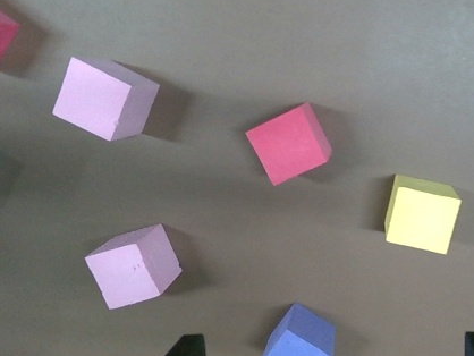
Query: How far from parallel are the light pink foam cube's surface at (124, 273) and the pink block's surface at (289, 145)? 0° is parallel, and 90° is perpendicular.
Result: 1°
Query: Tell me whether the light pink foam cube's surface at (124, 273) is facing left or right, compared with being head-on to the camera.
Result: left
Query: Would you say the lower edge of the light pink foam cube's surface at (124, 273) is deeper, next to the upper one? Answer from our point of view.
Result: yep
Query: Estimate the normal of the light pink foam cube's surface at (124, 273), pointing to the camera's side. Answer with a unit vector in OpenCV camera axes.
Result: x=-0.28, y=0.22, z=-0.93
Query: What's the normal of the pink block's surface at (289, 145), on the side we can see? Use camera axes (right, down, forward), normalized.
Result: x=-0.30, y=0.22, z=-0.93
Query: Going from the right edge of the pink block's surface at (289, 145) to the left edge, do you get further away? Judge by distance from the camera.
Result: yep
